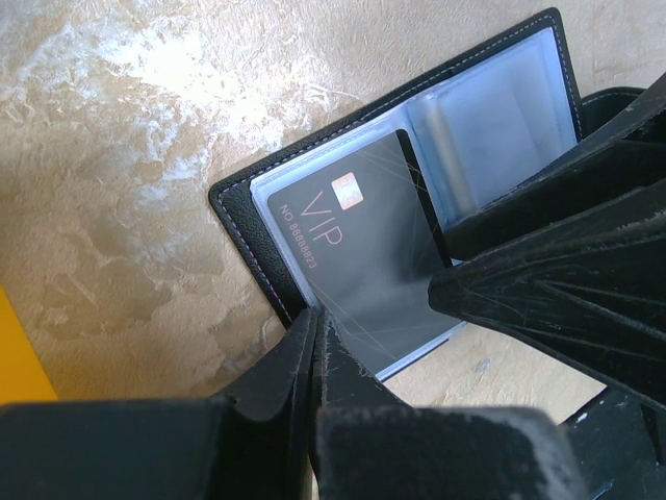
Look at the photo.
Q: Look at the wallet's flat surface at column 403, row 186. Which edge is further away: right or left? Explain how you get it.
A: Normal (right, down, forward): [0.34, 0.18, -0.92]
Result: the right edge
